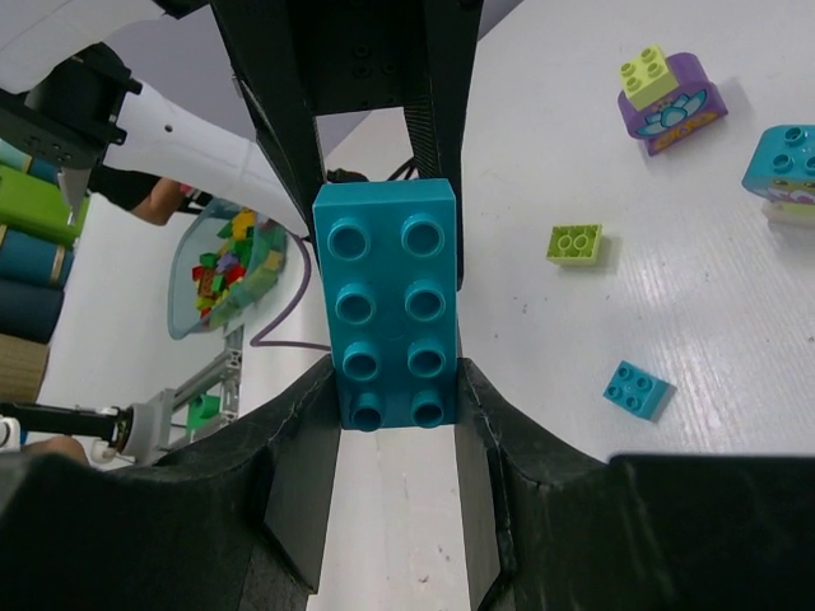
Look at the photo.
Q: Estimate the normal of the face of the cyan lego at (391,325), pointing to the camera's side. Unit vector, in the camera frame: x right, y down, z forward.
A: x=0.00, y=0.44, z=-0.90
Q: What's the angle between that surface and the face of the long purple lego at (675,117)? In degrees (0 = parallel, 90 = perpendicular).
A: 37°.
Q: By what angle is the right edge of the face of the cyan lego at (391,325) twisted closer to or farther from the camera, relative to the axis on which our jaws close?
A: Farther by 2°.
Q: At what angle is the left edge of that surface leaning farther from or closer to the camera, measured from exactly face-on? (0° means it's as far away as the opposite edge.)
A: Farther by 2°.
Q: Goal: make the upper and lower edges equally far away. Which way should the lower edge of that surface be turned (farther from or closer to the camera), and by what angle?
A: Turn it closer to the camera by 29°.
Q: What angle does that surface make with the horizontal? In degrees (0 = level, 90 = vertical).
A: 64°.
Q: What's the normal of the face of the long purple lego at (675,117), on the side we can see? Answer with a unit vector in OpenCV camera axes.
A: x=0.05, y=0.90, z=-0.44
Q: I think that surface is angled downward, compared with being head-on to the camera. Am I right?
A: Yes.
